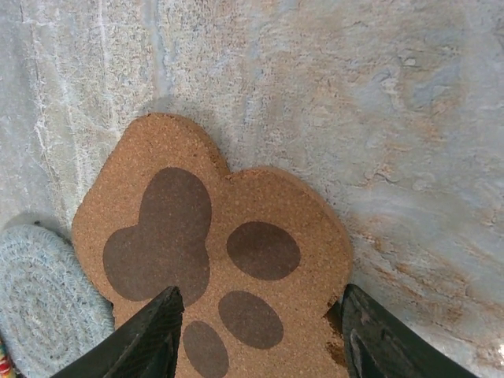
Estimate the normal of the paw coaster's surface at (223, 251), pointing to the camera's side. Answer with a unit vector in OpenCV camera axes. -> x=-0.42, y=0.18, z=-0.89
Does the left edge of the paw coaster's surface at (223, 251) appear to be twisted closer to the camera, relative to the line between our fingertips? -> no
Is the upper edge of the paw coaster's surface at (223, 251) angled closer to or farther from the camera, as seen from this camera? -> closer
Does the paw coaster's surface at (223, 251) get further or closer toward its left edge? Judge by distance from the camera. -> further
